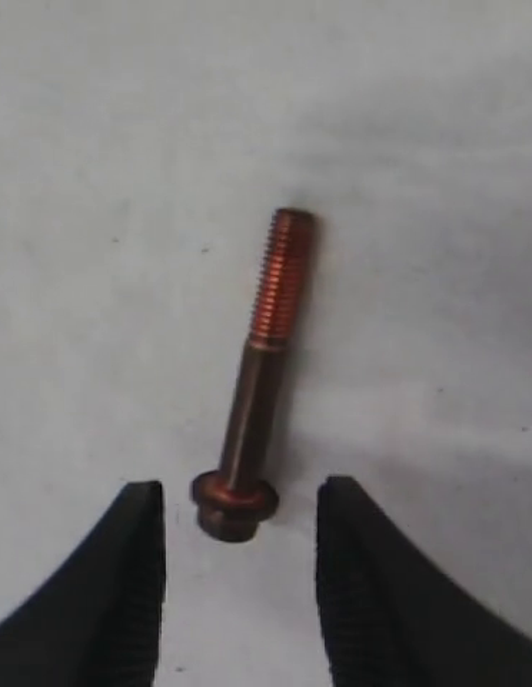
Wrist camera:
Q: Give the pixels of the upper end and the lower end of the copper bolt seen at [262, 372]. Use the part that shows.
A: [298, 209] and [225, 541]
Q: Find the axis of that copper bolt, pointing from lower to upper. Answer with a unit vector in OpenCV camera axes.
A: [0.20, -0.93, -0.32]
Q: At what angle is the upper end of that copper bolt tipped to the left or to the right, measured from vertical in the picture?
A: 12° to the right
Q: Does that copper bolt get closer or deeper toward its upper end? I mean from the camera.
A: Closer
